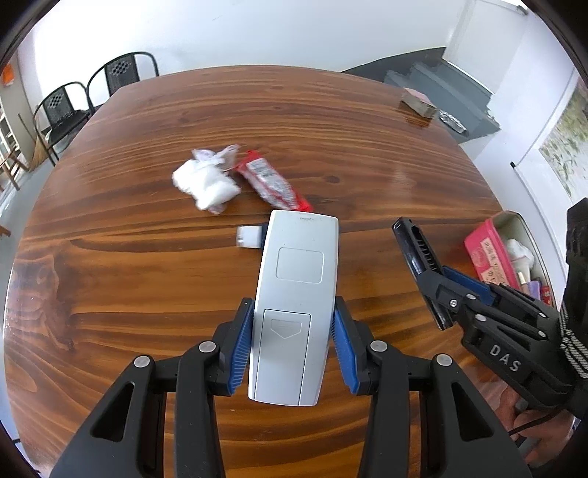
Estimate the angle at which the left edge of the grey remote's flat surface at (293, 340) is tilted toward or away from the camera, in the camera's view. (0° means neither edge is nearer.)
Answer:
1° toward
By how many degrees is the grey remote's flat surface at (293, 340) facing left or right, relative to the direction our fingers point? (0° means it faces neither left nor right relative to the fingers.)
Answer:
1° left
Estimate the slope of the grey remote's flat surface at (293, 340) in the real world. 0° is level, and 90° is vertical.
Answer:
19°
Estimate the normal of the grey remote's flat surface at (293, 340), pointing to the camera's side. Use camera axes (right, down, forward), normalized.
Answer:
x=0.02, y=-0.22, z=-0.97
